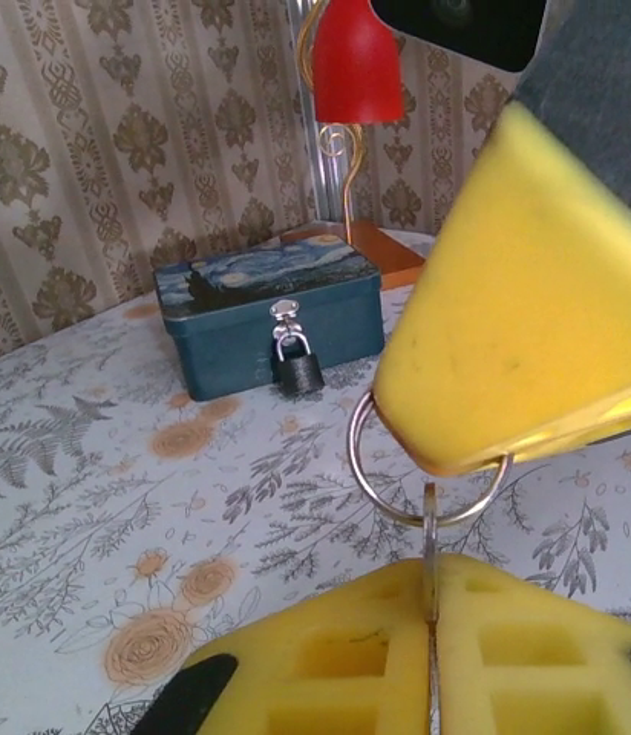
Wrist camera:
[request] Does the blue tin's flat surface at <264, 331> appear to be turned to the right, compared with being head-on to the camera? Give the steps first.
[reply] Normal (right, down, forward): x=0.30, y=0.47, z=-0.83
Result: yes
